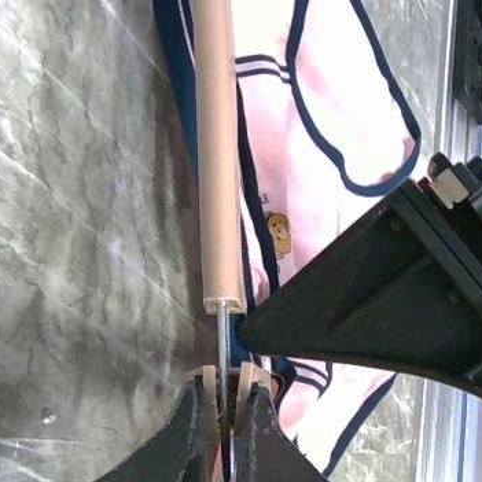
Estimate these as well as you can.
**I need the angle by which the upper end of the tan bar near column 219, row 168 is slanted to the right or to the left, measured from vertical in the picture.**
2 deg left.

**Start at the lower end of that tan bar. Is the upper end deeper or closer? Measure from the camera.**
Deeper.

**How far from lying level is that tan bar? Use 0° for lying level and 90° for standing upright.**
1 deg.

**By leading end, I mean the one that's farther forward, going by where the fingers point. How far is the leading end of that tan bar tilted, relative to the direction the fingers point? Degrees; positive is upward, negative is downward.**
43

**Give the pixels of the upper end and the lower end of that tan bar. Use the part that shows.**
column 212, row 0 and column 225, row 313

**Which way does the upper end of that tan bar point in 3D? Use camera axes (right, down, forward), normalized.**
x=-0.04, y=-0.99, z=0.12

